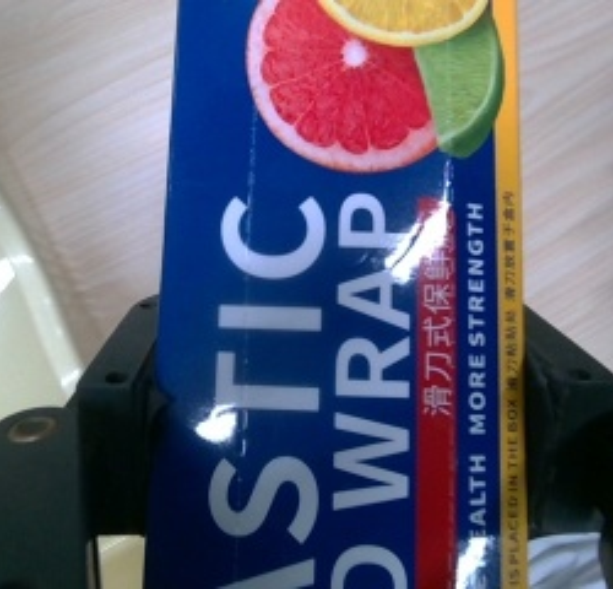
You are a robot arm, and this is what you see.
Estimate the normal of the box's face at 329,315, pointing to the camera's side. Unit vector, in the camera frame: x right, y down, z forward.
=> (0.08, -0.12, -0.99)
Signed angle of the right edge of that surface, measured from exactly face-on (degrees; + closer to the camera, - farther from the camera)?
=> -7
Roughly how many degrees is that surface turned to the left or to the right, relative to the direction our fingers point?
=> 1 deg to the right.
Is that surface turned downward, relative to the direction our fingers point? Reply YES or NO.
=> NO
